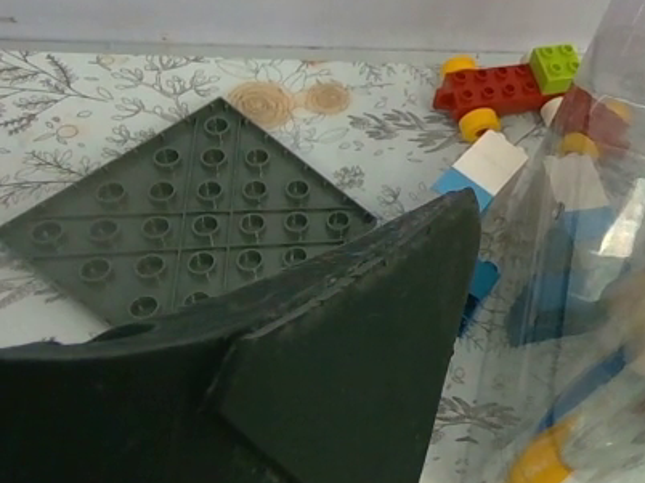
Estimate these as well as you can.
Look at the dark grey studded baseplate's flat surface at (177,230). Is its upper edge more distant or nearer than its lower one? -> More distant.
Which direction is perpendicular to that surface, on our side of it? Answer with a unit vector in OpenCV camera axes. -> (0.02, -0.43, -0.90)
